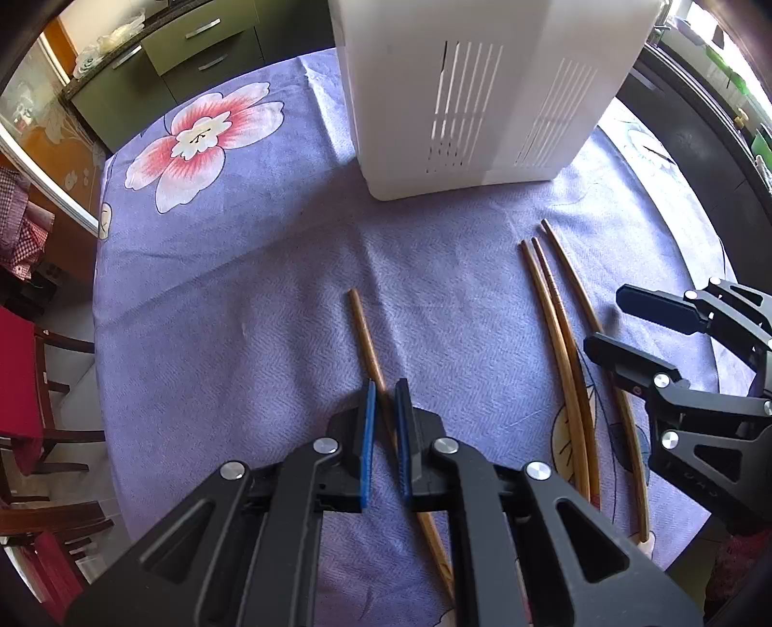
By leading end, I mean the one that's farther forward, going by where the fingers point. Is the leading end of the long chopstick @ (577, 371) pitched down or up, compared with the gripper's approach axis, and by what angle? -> 59 degrees up.
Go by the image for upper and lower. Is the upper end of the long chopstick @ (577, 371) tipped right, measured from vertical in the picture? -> Nope.
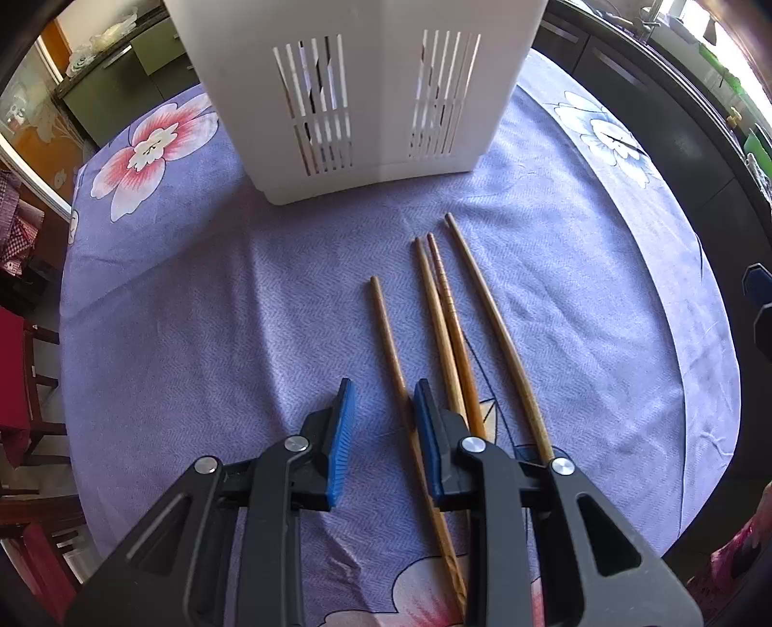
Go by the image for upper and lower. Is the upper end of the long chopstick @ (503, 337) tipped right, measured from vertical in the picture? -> Nope.
